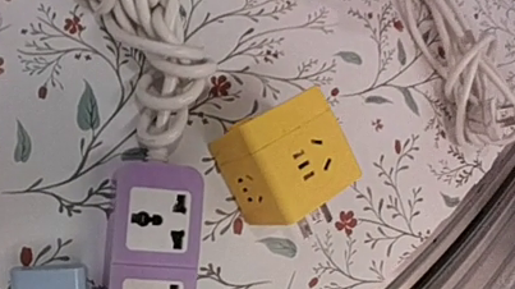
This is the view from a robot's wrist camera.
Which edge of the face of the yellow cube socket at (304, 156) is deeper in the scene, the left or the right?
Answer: The right edge.
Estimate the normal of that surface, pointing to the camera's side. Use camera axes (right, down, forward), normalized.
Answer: [0.41, -0.17, -0.89]
